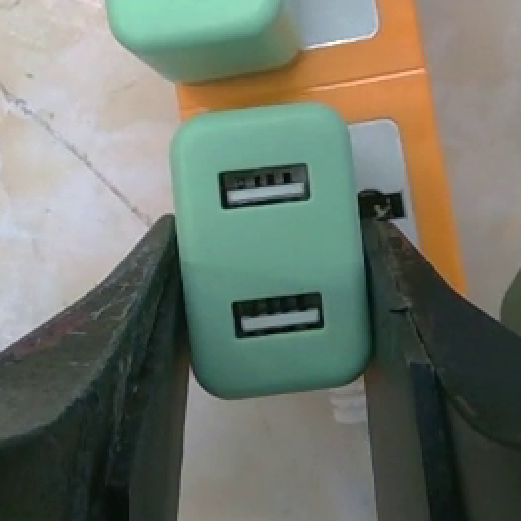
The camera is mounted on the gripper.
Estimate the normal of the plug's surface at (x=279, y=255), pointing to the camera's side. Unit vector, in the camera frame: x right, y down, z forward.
(-0.04, 0.05, -1.00)
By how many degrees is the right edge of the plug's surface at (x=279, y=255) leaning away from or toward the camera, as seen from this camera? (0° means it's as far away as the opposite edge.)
toward by 1 degree
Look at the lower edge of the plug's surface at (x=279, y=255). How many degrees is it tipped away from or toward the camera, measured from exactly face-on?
away by 3 degrees
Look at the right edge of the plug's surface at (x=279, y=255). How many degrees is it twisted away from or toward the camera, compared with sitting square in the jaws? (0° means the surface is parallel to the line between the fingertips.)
0 degrees
